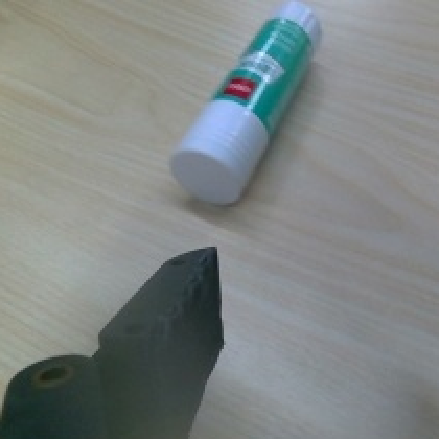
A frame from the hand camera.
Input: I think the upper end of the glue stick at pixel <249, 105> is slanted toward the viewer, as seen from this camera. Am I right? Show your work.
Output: Ends: upper <310, 8>; lower <192, 194>
Axis, lower to upper (right, down, forward): x=0.43, y=-0.77, z=0.47
Result: No
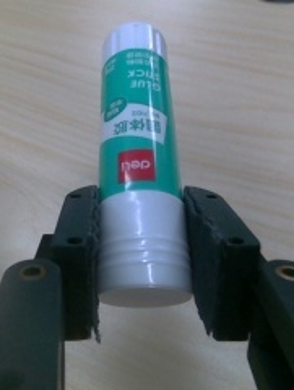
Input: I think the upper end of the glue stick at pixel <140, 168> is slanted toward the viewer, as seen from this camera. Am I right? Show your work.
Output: Ends: upper <130, 23>; lower <150, 305>
Axis, lower to upper (right, down, forward): x=-0.07, y=-0.95, z=0.29
Result: No
